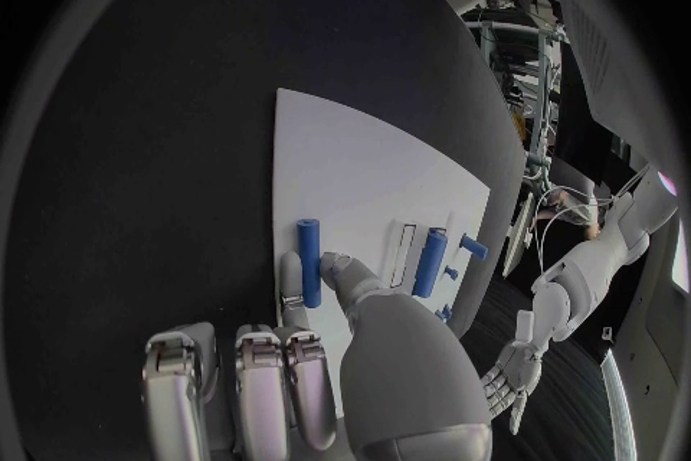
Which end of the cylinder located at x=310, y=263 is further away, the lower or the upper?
the lower end

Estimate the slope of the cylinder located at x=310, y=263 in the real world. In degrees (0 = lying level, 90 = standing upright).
2°

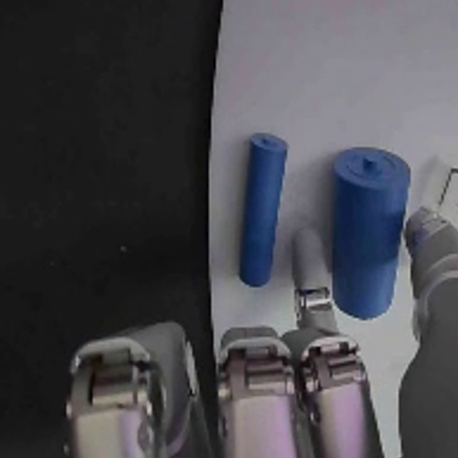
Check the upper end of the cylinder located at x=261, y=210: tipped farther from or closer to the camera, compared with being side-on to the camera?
closer to the camera

